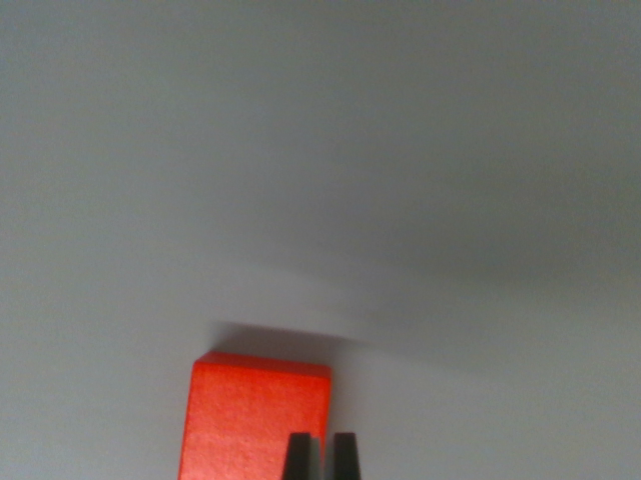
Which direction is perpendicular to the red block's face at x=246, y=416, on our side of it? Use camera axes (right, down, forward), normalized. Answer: x=0.00, y=-0.05, z=-1.00
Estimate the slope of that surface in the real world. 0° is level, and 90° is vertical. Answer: 2°
